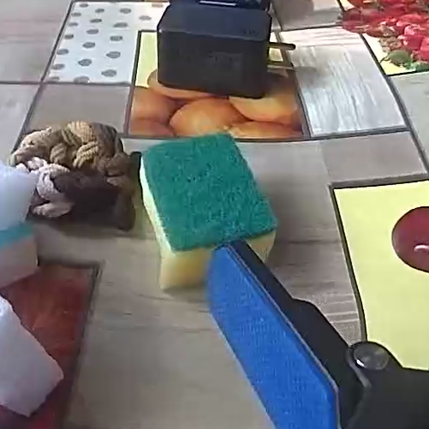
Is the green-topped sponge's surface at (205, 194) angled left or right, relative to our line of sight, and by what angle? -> 4° right
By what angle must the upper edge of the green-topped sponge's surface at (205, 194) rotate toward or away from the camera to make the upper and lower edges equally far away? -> turn it 44° toward the camera
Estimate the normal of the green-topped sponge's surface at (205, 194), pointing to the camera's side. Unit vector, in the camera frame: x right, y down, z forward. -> x=0.07, y=-0.66, z=-0.74
